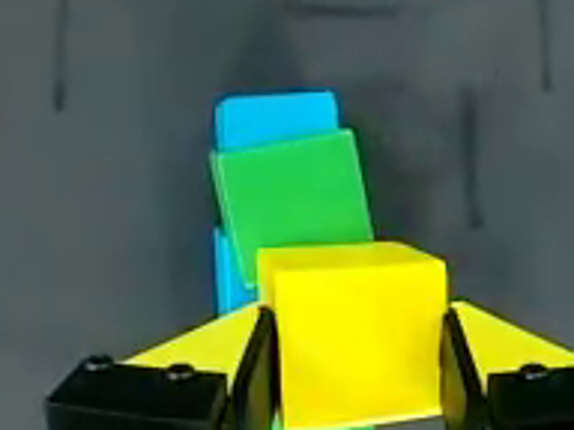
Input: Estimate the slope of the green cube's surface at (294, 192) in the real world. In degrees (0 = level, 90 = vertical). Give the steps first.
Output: Normal (right, down, forward): (0.16, 0.10, -0.98)
Up: (0.16, 0.09, -0.98)
Result: 1°.
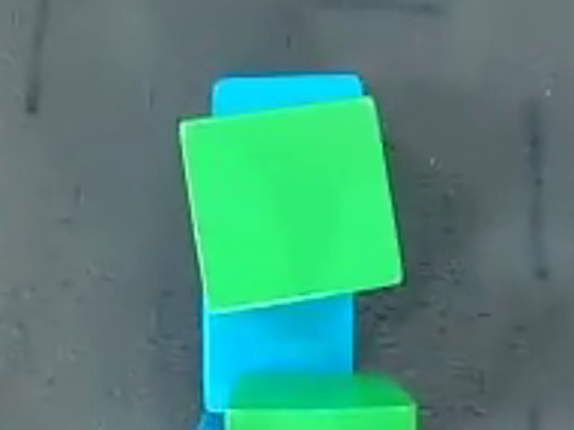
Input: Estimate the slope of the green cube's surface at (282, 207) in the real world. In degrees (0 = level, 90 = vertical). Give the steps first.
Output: Normal (right, down, forward): (0.06, -0.03, -1.00)
Up: (0.07, -0.05, -1.00)
Result: 1°.
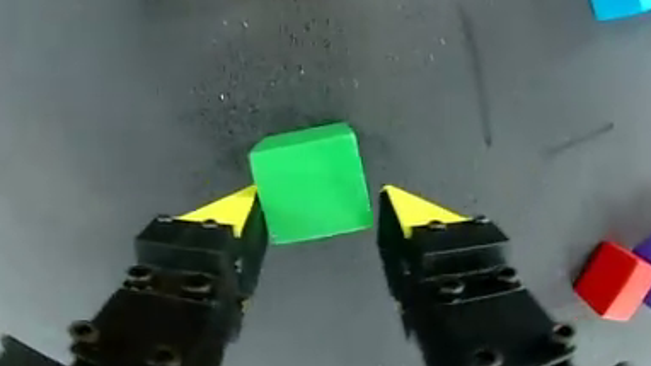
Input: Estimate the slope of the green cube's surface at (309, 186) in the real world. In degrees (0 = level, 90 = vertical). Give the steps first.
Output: Normal (right, down, forward): (0.04, 0.29, -0.96)
Up: (-0.01, 0.30, -0.95)
Result: 3°.
